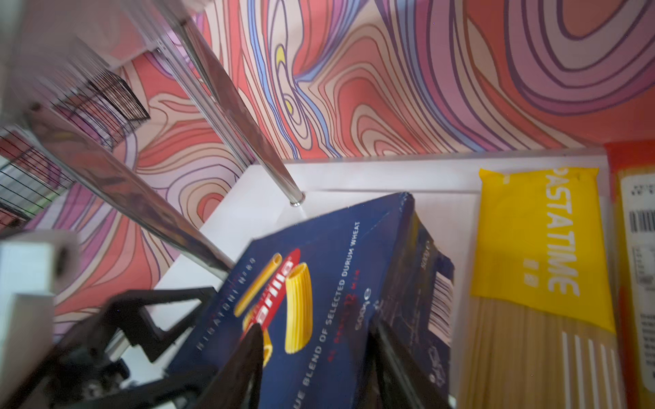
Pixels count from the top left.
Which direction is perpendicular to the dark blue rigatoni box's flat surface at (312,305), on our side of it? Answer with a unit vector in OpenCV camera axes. x=-0.66, y=-0.63, z=-0.42
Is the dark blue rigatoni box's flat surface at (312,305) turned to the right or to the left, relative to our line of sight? To the left.
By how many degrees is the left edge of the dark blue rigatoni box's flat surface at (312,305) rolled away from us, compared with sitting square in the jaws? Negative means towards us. 43
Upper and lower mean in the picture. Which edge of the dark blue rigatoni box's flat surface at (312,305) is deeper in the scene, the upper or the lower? The upper edge.
